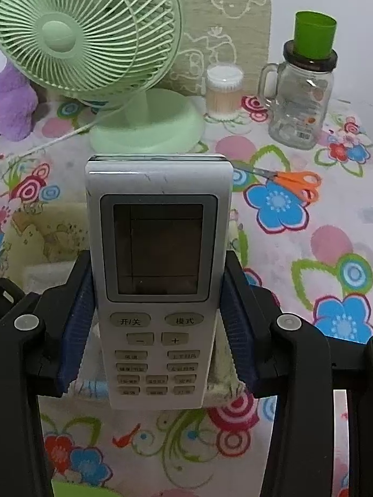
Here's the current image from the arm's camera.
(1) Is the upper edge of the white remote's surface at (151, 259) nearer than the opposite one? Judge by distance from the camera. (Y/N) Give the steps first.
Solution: Normal (right, down, forward): x=0.10, y=0.49, z=-0.87
Result: Y
